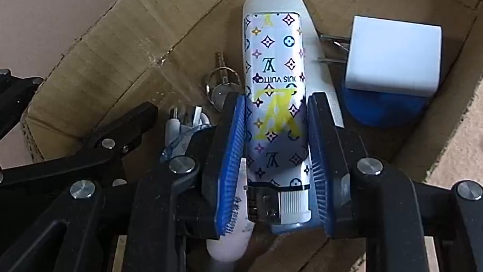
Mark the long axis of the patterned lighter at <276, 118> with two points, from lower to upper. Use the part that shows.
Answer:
<280, 224> and <272, 12>
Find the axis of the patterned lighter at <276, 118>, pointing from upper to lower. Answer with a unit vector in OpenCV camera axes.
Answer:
(0.02, 1.00, 0.05)
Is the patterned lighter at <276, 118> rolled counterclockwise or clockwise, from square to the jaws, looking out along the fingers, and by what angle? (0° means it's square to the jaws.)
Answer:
2° counterclockwise
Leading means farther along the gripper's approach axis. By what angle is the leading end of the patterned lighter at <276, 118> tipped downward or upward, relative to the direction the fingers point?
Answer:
57° upward
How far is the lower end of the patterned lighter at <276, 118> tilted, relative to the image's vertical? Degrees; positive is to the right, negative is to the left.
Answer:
2
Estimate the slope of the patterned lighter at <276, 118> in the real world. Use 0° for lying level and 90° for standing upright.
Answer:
14°
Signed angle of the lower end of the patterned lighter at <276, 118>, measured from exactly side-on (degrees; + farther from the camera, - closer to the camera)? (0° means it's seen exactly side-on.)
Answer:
0
